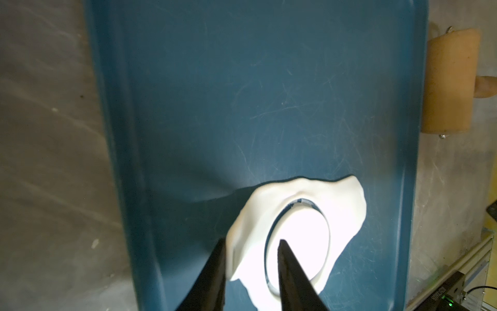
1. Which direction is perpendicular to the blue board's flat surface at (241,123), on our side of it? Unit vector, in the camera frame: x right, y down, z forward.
(0.41, 0.14, -0.90)
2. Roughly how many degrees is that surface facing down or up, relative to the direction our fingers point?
up by 19°
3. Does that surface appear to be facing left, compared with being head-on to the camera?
no
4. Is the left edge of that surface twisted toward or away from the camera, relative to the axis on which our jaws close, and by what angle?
toward by 25°
